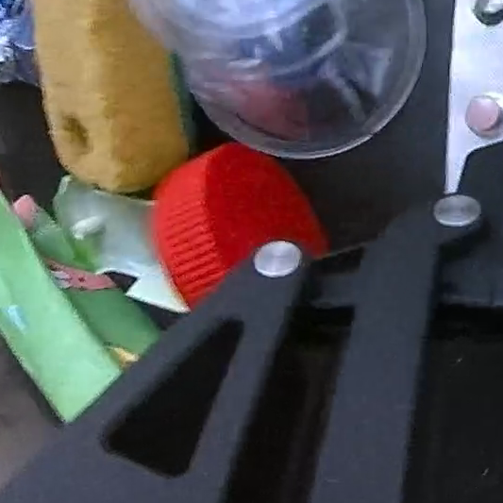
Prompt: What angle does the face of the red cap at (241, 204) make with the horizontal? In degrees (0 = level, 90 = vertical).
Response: 85°

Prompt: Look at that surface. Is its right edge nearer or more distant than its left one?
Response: More distant

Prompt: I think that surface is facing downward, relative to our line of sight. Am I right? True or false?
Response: False

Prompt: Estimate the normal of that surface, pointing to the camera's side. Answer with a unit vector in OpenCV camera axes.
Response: x=0.64, y=-0.35, z=-0.68

